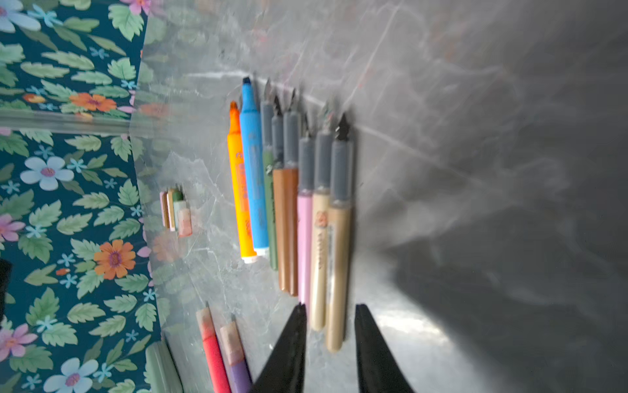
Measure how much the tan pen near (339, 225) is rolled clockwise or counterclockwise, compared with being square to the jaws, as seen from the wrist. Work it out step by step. Ends: upper (342, 114); lower (335, 352)
Axis, lower to upper (right, down, forward): (0.01, -0.98, -0.19)
Fingers: (0.05, -0.48, 0.88)
Result: 1° clockwise
